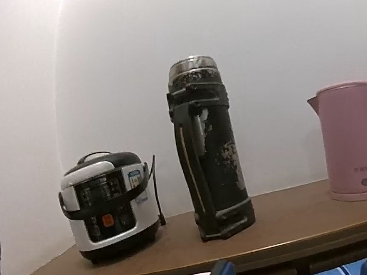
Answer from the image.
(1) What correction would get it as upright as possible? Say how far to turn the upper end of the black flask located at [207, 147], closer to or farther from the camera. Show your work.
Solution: Ends: upper [190, 56]; lower [231, 236]
Axis, lower to upper (right, down, forward): x=-0.24, y=-0.97, z=0.11
Up: x=-0.24, y=-0.97, z=0.08
Result: Turn it closer to the camera by 2 degrees.
